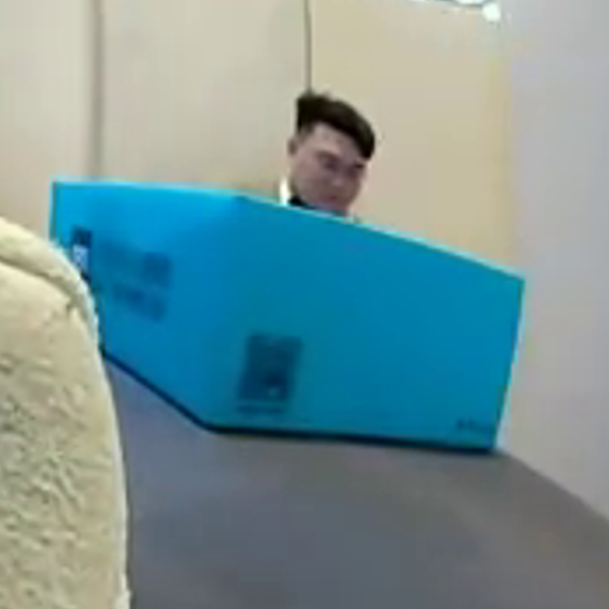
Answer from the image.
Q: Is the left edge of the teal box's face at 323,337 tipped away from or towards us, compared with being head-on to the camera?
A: towards
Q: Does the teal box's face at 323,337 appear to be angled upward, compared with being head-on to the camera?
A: no
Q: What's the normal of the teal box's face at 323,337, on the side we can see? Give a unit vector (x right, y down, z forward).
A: [0.58, 0.19, -0.79]
